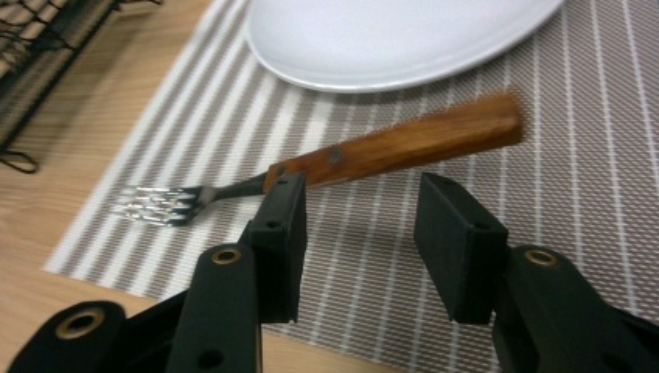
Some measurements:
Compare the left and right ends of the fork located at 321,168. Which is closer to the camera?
The right end.

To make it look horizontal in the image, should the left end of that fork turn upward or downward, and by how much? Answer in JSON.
{"turn": "up", "degrees": 14}

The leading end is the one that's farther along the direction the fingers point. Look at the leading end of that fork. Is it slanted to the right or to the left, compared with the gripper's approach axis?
Left.

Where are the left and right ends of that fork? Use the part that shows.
120,218 and 521,117

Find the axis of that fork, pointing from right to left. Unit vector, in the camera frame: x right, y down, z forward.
(-0.83, 0.18, 0.53)

